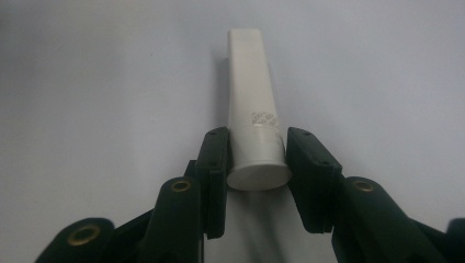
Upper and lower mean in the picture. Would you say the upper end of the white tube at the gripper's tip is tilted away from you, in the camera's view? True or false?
True.
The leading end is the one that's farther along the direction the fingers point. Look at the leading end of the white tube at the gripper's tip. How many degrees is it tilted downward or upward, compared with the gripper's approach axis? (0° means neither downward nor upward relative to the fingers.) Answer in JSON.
{"direction": "up", "degrees": 37}
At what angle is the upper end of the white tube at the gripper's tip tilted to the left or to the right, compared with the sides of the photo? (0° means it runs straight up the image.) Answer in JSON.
{"direction": "left", "degrees": 6}
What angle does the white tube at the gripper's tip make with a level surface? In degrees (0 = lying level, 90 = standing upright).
3 degrees.
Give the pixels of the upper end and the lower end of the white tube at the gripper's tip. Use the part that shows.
column 243, row 28 and column 261, row 190
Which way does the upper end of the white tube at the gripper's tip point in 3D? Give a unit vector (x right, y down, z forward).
x=-0.03, y=-0.82, z=0.57
